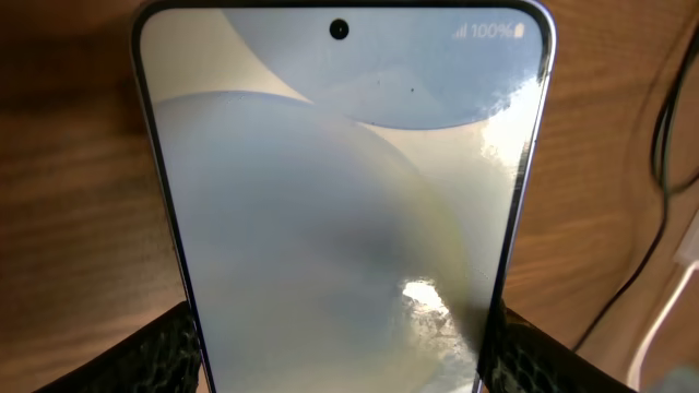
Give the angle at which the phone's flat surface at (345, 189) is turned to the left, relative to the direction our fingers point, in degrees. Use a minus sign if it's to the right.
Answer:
0
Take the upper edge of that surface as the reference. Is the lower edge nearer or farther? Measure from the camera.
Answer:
farther
